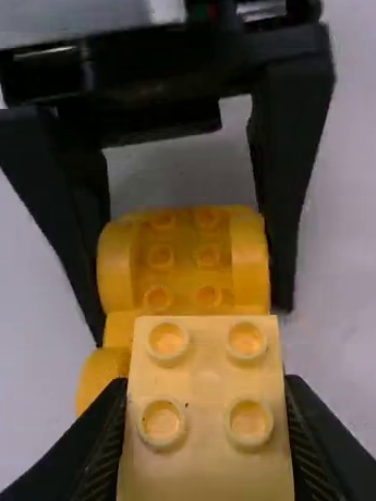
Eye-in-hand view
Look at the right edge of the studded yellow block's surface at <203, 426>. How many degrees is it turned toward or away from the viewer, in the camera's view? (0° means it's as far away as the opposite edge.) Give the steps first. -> Normal (right, down, forward): x=-0.06, y=-0.55, z=-0.83
Result: 2° toward the viewer
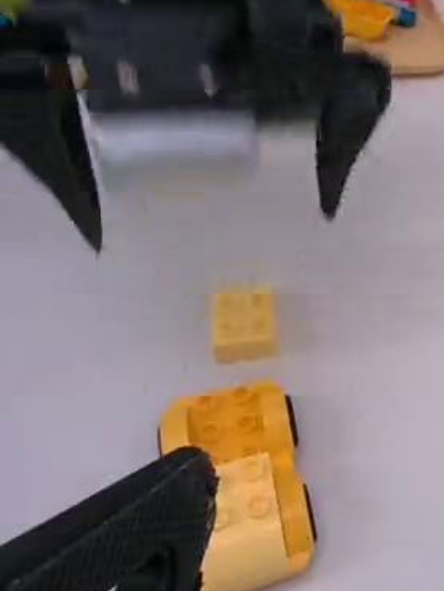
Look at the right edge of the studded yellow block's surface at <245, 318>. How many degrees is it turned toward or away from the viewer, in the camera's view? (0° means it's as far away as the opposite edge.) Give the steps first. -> Normal (right, down, forward): x=-0.13, y=-0.56, z=-0.82
Result: 7° toward the viewer
